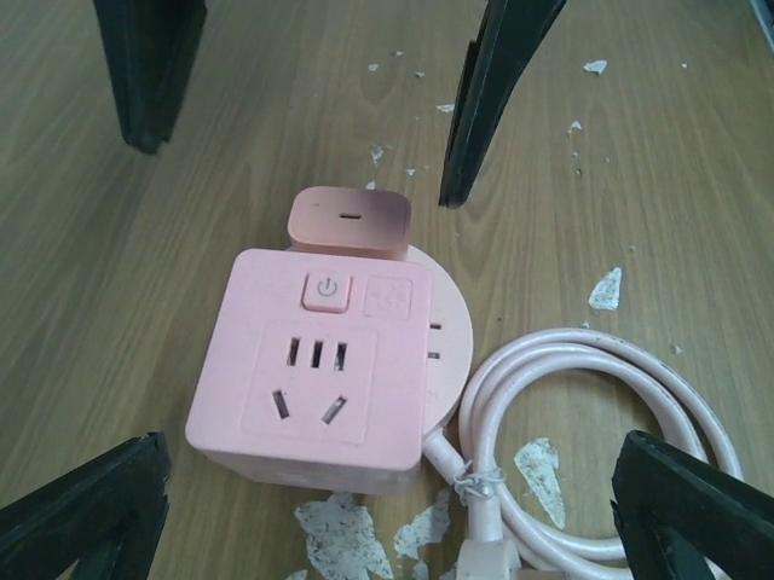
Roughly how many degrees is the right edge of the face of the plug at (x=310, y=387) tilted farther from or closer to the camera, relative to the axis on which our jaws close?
0 deg
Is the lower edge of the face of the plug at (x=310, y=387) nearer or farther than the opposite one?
Nearer
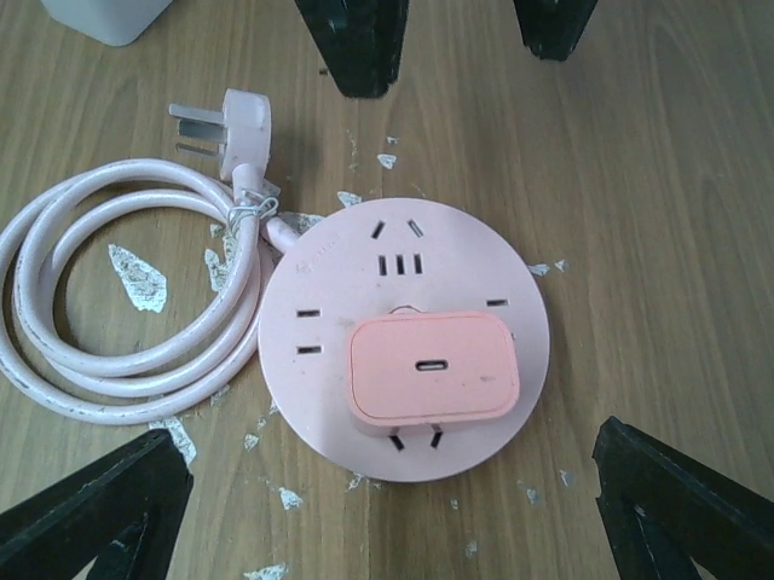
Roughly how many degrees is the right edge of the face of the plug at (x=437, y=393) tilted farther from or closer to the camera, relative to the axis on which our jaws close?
Farther from the camera by 5 deg
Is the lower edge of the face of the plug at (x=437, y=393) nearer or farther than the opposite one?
Nearer
